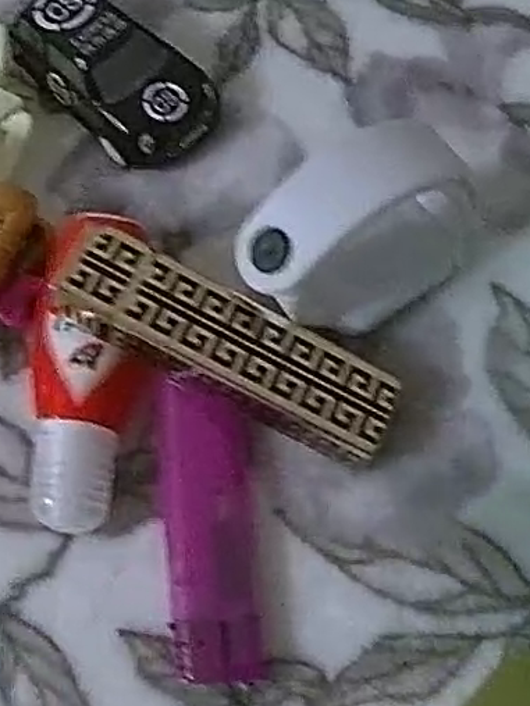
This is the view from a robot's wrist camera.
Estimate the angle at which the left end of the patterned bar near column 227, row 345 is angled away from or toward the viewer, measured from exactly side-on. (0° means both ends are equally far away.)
Toward by 2°.
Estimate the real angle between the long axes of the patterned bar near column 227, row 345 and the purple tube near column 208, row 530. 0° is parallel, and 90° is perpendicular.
60°.
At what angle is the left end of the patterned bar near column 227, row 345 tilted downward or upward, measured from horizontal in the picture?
Up by 29°.
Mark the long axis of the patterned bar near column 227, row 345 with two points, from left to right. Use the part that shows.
column 68, row 255 and column 386, row 433
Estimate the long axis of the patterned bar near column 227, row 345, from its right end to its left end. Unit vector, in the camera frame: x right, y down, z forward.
x=-0.87, y=-0.48, z=-0.07
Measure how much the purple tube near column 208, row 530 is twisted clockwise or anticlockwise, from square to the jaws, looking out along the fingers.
Anticlockwise by 8°.
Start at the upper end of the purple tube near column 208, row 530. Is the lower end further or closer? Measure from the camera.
Closer.
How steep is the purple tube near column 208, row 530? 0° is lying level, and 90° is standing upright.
0°.
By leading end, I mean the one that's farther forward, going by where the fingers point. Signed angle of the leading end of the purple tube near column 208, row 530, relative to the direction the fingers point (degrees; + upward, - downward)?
52
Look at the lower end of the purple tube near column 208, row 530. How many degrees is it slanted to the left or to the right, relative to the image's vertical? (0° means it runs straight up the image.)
Right by 5°.
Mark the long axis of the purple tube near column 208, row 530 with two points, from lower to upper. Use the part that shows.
column 223, row 688 and column 196, row 370
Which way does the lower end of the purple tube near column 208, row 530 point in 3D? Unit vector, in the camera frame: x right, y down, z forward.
x=0.09, y=0.93, z=-0.35
